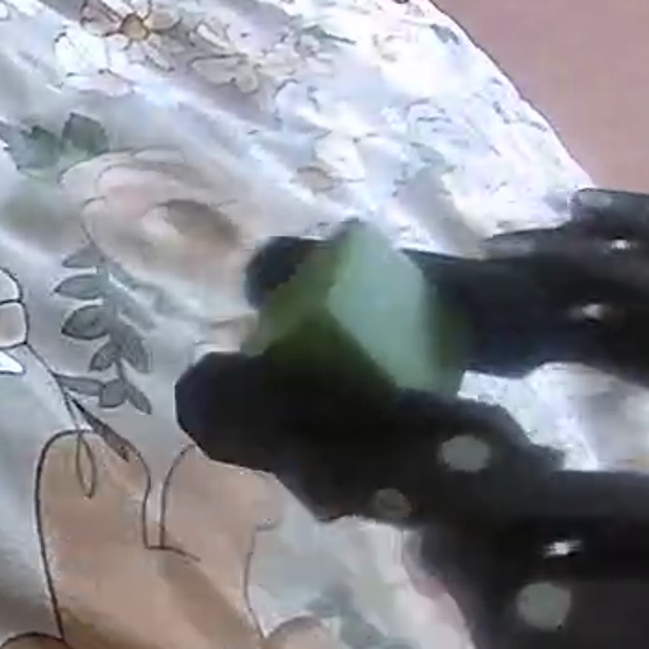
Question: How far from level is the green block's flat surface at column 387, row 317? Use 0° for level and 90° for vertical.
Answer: 6°

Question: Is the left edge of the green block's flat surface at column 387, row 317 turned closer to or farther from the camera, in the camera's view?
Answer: Closer to the camera

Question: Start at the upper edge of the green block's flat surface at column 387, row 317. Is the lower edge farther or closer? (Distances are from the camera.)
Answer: Closer

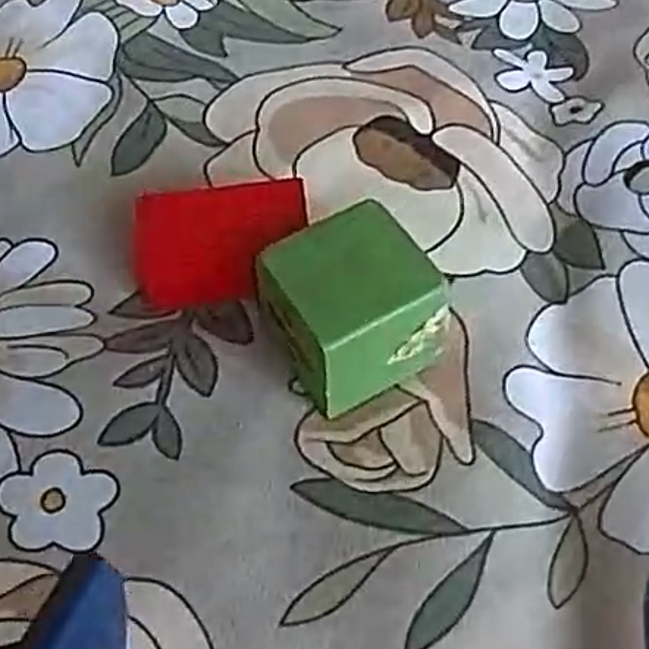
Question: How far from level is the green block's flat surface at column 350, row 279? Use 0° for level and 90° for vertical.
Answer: 5°

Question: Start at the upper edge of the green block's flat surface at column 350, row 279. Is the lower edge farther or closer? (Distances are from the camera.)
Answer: Closer

